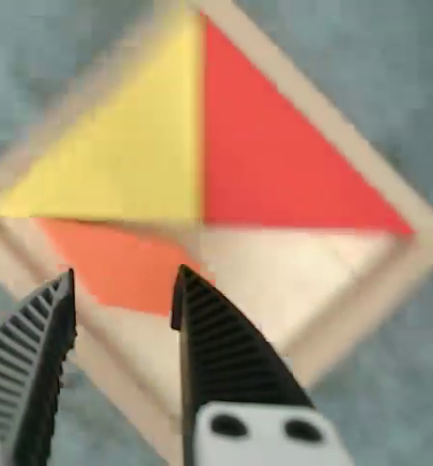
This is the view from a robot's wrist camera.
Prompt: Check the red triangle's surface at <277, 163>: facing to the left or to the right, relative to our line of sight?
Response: Right.

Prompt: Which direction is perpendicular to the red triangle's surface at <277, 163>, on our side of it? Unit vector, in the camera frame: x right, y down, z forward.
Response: [0.19, 0.05, -0.98]

